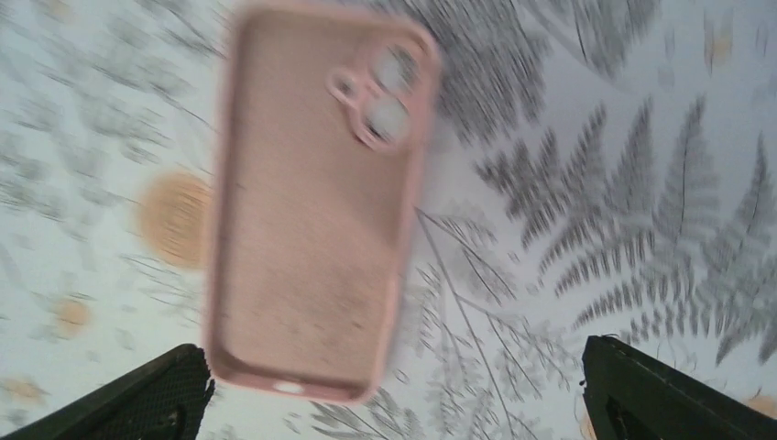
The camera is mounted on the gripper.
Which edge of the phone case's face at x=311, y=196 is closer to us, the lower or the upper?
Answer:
the upper edge
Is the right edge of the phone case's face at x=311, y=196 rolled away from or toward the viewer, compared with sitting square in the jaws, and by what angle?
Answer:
away from the viewer by 1 deg
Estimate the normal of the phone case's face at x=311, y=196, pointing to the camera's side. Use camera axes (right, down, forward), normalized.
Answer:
(-0.01, 0.20, -0.98)
